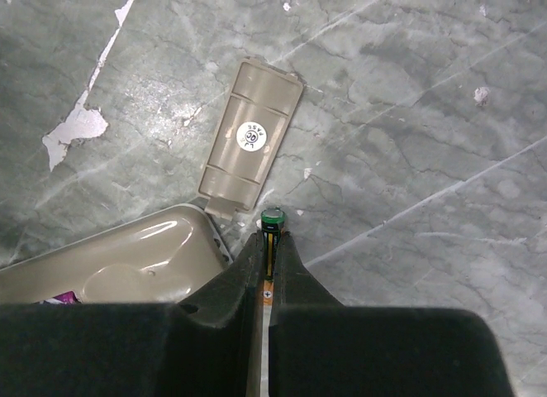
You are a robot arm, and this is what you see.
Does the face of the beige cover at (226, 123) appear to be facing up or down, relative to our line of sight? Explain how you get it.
Normal (right, down, forward): x=-0.05, y=0.41, z=-0.91
Result: down
